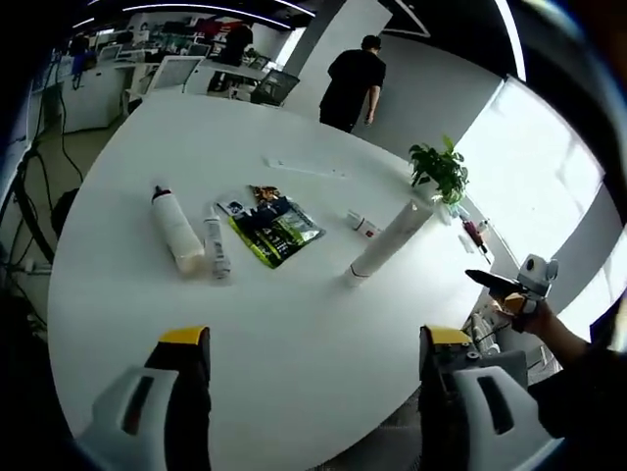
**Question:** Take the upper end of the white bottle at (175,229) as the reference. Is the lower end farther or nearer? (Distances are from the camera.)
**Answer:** nearer

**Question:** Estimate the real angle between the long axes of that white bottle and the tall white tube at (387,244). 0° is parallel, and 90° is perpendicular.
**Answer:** 88°

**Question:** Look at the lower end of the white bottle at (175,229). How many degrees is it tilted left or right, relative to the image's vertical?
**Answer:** 25° right

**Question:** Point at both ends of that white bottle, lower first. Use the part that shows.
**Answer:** (197,270) and (157,185)

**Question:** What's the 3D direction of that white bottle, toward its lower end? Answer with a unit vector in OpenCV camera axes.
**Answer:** [0.66, 0.72, -0.22]

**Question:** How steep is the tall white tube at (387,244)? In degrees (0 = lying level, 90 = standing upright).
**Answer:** 89°

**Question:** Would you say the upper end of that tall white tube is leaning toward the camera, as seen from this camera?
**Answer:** yes

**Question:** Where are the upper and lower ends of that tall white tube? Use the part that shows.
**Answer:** (424,204) and (347,282)

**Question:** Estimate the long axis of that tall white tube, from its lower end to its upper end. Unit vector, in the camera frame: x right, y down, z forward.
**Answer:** [0.44, -0.65, -0.62]

